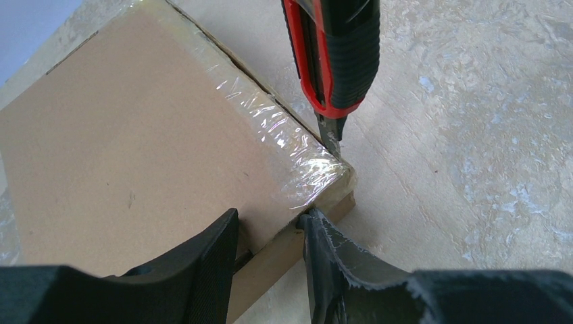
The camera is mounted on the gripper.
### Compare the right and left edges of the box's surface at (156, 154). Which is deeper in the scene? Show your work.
Normal (right, down, forward): (-0.30, -0.38, -0.88)
Result: The left edge.

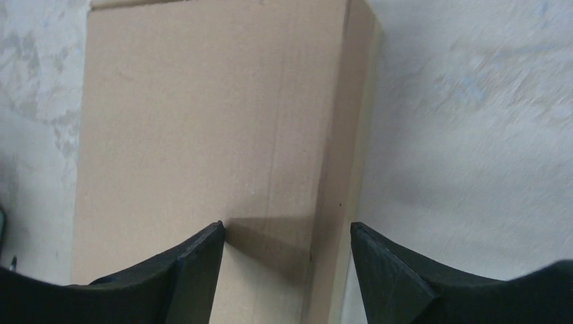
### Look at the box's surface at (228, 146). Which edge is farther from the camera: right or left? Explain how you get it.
Normal (right, down, forward): (-0.43, 0.00, -0.90)
Result: The left edge.

